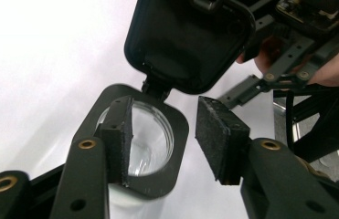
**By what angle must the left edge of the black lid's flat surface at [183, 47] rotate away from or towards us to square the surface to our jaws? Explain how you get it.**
Normal (right, down, forward): x=-0.24, y=0.69, z=-0.69
Line between the fingertips: x=0.99, y=0.00, z=0.12
Result: Turn it 19 degrees towards us.

